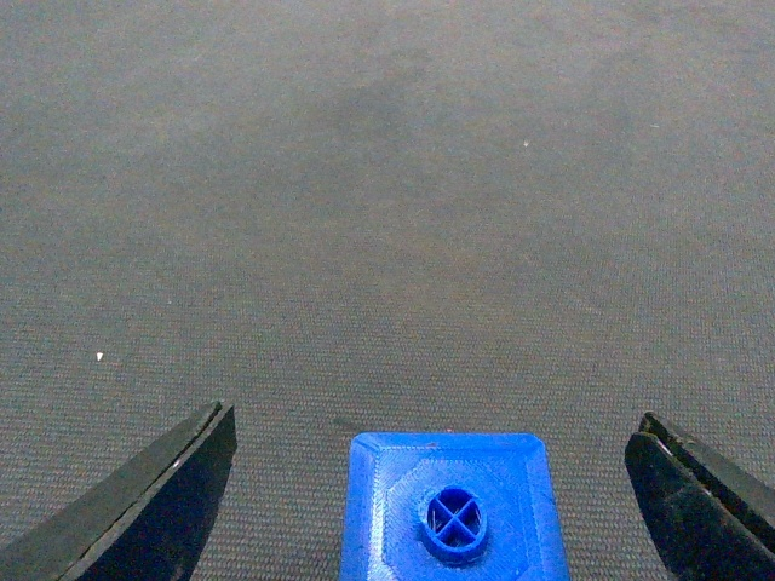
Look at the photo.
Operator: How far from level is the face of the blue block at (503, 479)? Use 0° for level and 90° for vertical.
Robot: 3°.
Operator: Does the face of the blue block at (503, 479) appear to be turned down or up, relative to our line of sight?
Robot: Up.
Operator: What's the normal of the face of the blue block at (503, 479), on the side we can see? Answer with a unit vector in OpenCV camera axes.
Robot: [0.01, -0.73, -0.68]
